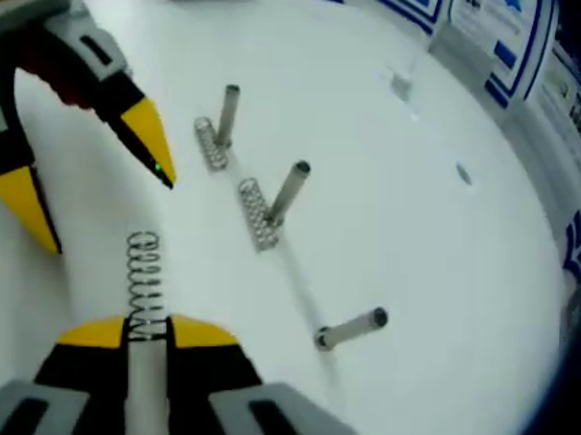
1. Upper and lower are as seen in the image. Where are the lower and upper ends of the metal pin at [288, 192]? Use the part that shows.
[271, 222] and [305, 161]
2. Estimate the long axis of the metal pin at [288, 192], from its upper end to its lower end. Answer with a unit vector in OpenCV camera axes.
(-0.36, 0.52, 0.77)
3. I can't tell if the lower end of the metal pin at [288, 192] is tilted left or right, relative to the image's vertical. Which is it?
left
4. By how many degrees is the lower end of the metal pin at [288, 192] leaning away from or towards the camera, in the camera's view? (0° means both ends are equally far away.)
48 degrees away
